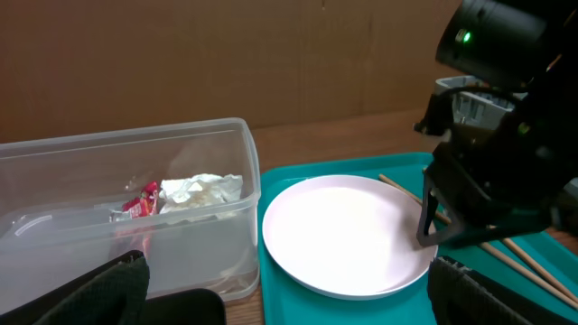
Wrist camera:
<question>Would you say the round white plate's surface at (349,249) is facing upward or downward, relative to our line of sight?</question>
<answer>Up.</answer>
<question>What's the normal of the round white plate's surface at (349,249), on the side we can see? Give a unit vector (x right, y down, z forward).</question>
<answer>x=-0.03, y=-0.85, z=-0.53</answer>
